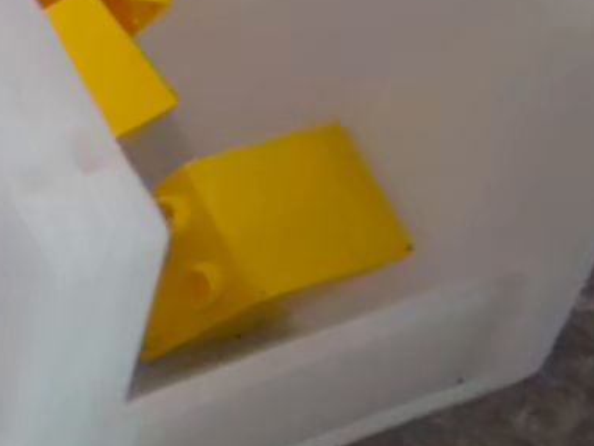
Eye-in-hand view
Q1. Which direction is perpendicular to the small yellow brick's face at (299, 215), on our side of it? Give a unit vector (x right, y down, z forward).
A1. x=0.63, y=-0.43, z=-0.64

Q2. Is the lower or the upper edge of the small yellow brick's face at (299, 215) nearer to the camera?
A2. The lower edge.

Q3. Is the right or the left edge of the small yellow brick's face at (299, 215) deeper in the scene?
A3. The right edge.

